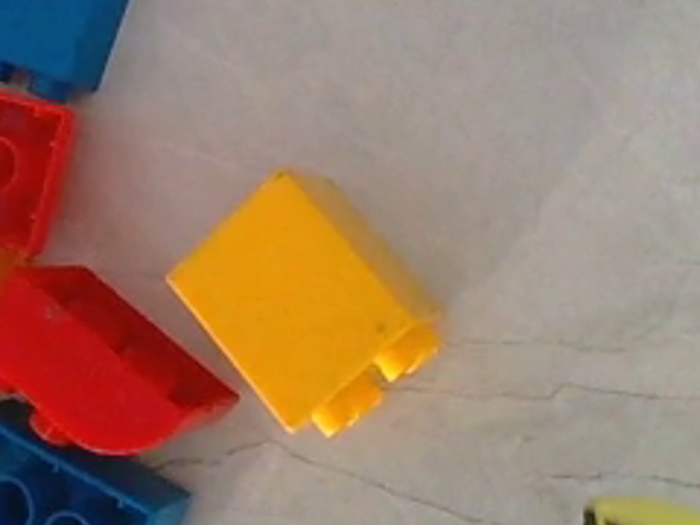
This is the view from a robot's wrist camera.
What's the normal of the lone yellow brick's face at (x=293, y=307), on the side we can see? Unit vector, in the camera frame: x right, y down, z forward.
[-0.23, -0.01, -0.97]
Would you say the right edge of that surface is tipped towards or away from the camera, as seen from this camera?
towards
